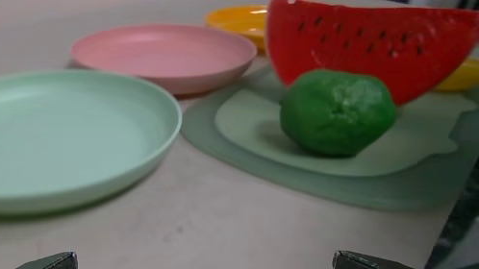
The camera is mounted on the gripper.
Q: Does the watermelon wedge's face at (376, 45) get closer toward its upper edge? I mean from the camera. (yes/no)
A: No
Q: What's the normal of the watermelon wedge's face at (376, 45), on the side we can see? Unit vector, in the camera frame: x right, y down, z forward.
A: [-0.30, -0.09, -0.95]
